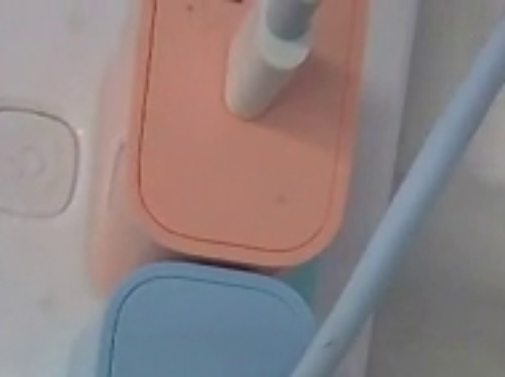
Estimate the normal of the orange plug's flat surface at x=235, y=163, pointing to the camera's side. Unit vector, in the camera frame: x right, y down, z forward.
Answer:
[0.20, -0.32, -0.93]
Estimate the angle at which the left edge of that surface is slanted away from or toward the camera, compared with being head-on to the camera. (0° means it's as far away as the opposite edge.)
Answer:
Toward the camera by 11°
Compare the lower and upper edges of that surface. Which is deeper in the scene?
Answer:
The upper edge
